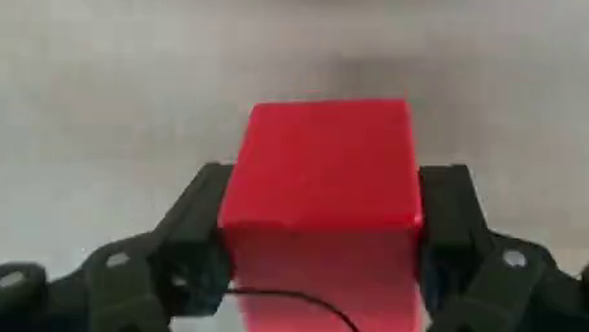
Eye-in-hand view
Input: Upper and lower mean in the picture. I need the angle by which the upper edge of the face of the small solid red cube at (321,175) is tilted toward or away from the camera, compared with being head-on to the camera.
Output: Away by 49 degrees
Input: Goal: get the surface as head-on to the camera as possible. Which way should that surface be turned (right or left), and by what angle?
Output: Turn it right by 6 degrees
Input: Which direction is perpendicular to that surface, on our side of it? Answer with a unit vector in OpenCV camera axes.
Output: x=-0.10, y=-0.76, z=-0.64
